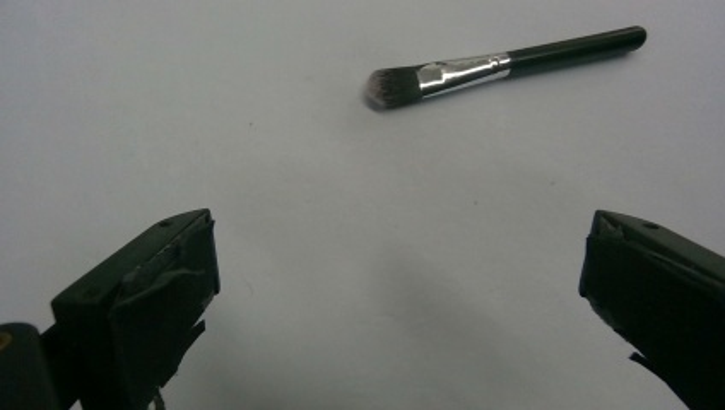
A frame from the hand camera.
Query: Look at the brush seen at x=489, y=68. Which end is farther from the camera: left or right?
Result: The right end
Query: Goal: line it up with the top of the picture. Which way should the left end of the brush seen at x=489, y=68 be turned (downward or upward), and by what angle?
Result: Turn it upward by 11 degrees
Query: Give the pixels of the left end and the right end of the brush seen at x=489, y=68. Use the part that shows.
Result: x=366, y=92 and x=645, y=37
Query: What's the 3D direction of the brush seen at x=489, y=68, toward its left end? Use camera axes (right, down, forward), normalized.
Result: x=-0.97, y=0.22, z=-0.07
